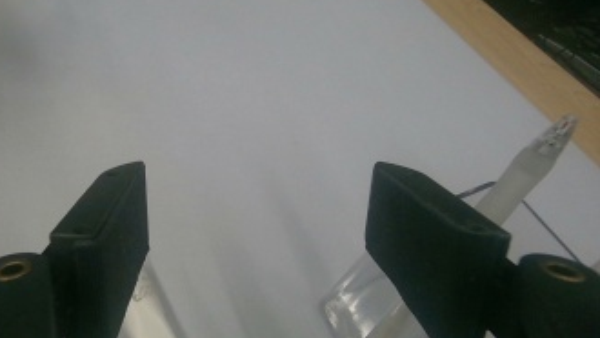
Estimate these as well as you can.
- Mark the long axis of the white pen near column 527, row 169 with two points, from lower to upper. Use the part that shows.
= column 485, row 216 and column 575, row 117
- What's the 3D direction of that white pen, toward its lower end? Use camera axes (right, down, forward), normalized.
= x=-0.47, y=0.82, z=0.34
